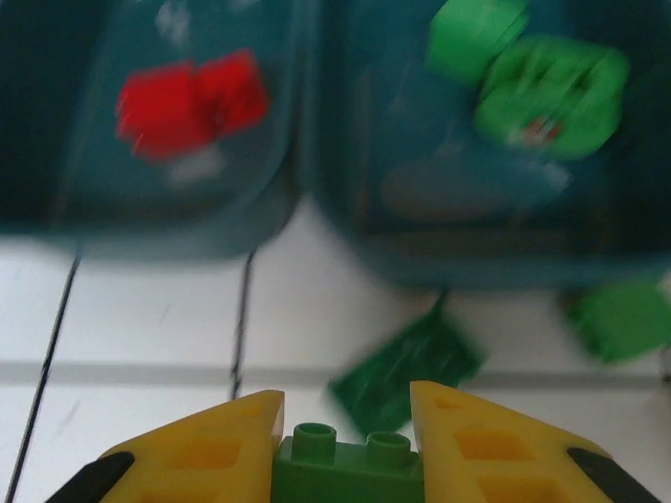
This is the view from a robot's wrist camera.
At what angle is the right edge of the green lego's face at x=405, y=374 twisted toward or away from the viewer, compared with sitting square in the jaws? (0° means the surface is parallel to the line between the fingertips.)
4° toward
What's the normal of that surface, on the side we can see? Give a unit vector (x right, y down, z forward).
[-0.09, -0.36, -0.93]
